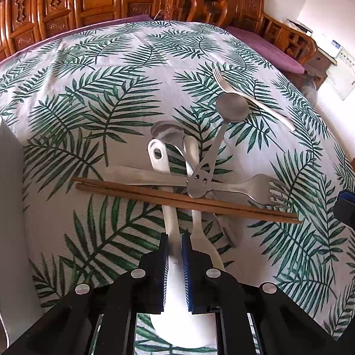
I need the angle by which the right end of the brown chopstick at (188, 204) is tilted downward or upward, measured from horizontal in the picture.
down by 9 degrees

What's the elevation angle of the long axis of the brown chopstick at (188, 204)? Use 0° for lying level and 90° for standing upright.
4 degrees

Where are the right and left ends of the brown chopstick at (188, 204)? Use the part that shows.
(300, 220) and (75, 185)

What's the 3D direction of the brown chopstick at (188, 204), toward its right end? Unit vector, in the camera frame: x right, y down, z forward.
(0.99, 0.16, 0.02)

